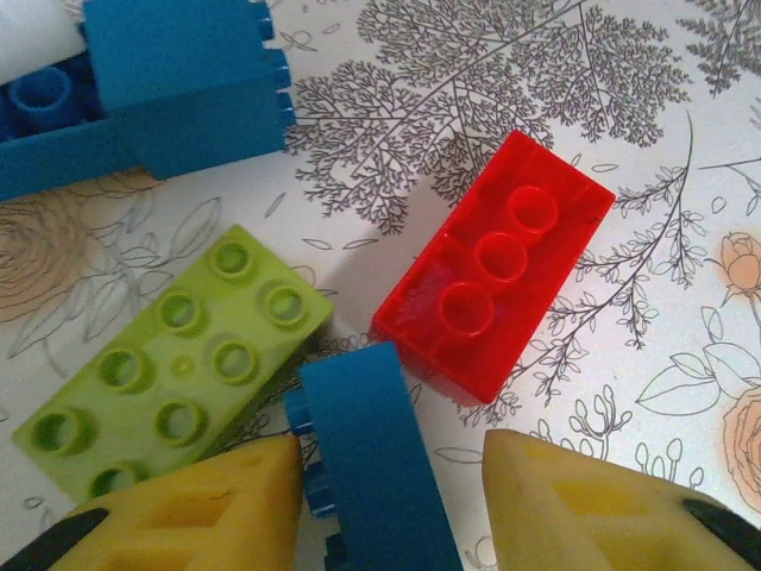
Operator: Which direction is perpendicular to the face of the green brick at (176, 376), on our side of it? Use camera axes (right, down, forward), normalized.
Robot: [0.10, -0.28, -0.95]
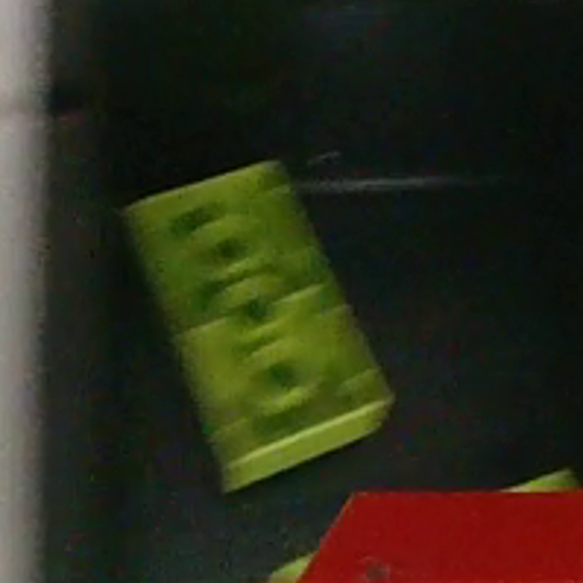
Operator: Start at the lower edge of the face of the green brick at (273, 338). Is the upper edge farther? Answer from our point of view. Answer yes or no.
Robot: yes
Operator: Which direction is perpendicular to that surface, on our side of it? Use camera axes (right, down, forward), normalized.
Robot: [0.07, -0.40, -0.91]
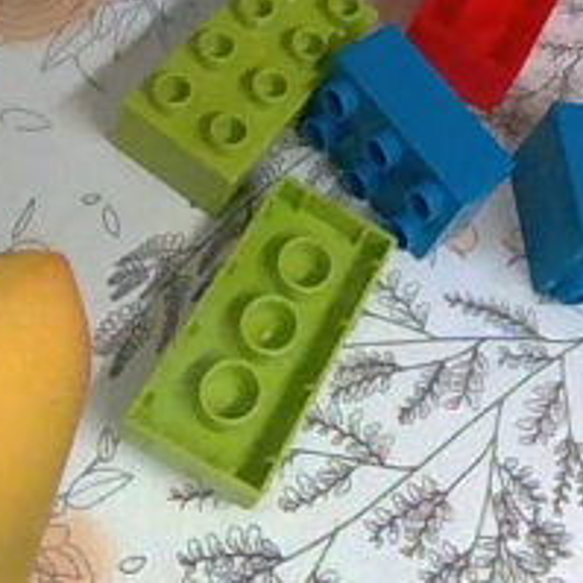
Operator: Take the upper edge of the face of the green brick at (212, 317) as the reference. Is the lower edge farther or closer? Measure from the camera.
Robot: closer
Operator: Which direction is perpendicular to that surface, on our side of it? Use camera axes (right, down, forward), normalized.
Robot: [0.26, -0.36, -0.89]
